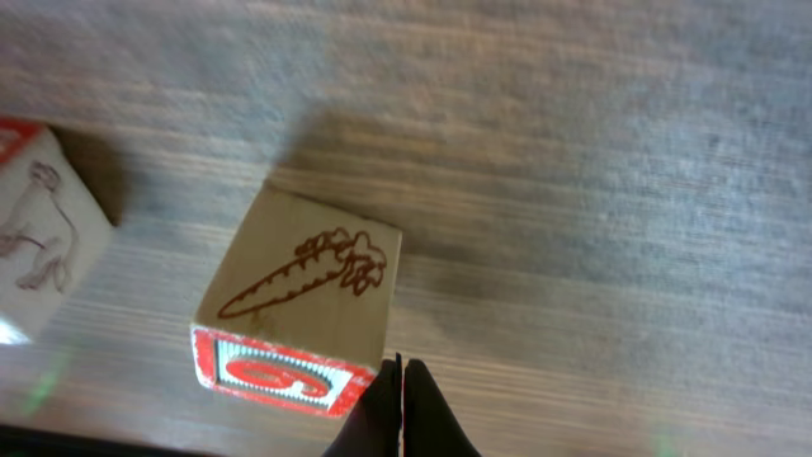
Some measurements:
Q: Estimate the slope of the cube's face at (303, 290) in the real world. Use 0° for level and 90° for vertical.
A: 83°
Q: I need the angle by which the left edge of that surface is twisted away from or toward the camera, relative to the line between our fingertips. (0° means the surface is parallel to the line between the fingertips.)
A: Toward by 15°
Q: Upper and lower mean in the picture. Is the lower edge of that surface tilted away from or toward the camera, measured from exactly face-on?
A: Toward
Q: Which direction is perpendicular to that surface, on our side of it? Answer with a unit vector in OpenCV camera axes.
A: [0.26, -0.52, -0.82]
